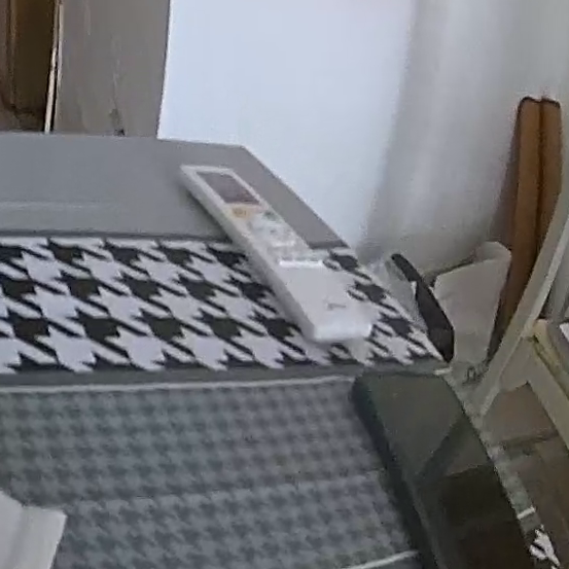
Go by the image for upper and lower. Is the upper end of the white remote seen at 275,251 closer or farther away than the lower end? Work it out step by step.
Ends: upper 189,157; lower 352,353
Axis, lower to upper (right, down, forward): (-0.49, -0.57, 0.66)
Result: Farther away
